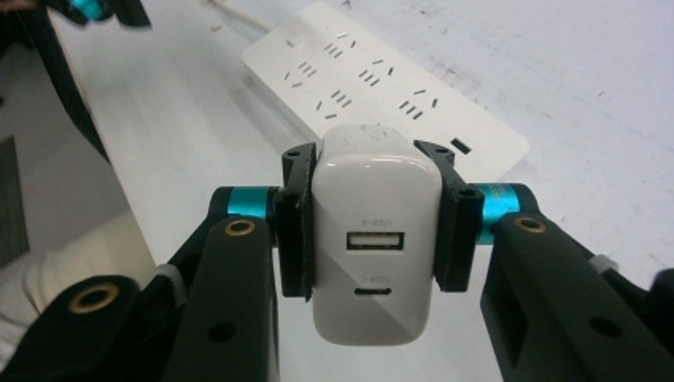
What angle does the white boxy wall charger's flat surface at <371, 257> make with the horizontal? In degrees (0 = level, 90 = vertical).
45°

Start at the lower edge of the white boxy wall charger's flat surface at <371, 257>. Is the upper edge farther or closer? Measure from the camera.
Closer

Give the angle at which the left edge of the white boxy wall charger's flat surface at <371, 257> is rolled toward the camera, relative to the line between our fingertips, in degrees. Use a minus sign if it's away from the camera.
-1

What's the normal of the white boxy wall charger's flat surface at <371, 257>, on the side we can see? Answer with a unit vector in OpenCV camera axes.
(-0.02, 0.29, -0.96)

